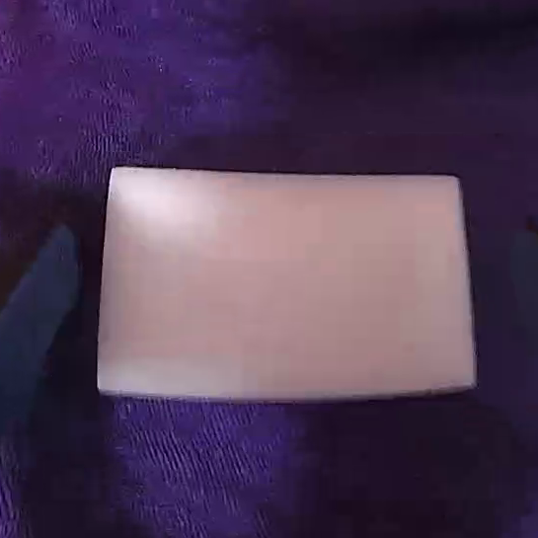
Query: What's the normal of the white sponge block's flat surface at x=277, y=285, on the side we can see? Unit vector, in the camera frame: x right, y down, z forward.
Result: x=0.06, y=-0.13, z=-0.99
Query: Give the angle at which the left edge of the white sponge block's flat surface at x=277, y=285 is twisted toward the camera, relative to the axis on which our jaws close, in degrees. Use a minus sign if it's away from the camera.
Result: 5
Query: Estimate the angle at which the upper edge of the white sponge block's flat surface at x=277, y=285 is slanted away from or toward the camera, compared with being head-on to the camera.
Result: 6° away
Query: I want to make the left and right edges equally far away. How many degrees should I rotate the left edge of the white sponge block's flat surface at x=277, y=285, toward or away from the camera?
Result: Turn it 4° away from the camera
